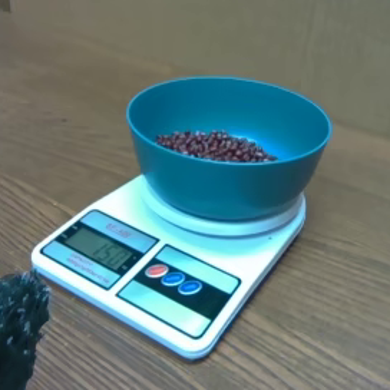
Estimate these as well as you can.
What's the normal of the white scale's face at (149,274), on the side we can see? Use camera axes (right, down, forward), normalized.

(-0.01, -0.78, -0.63)

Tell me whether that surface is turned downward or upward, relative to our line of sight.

Up

